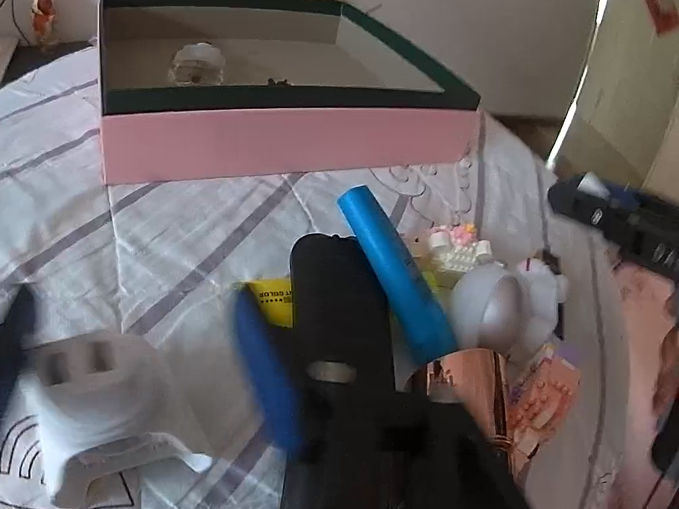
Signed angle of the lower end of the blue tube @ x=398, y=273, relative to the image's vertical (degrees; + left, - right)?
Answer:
-29
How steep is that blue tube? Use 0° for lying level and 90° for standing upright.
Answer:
18°
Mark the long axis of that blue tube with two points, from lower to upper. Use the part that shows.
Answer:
x=441, y=359 and x=348, y=189
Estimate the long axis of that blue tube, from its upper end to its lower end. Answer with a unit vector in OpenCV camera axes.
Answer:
x=0.51, y=0.85, z=-0.12
